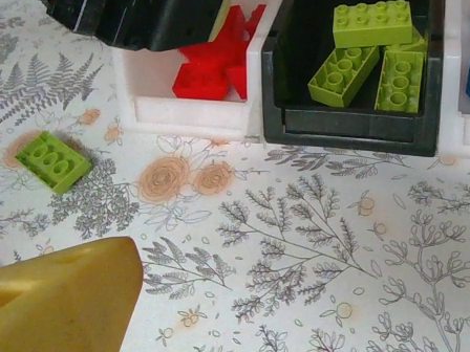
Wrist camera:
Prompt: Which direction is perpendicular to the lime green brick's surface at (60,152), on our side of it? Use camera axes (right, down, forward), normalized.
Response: x=-0.35, y=-0.45, z=-0.82

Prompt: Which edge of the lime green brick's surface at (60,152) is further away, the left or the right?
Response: the left edge

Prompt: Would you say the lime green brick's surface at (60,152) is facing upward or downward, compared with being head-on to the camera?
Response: upward

